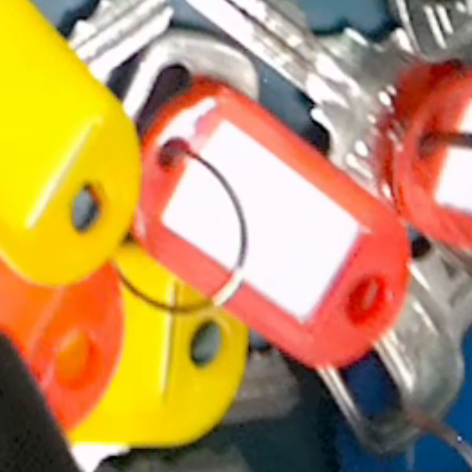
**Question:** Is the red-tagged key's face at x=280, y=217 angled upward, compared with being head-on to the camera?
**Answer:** No

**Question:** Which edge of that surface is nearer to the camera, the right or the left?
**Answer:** The left edge

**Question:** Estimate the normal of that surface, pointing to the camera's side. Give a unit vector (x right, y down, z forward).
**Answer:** (0.61, 0.41, -0.68)

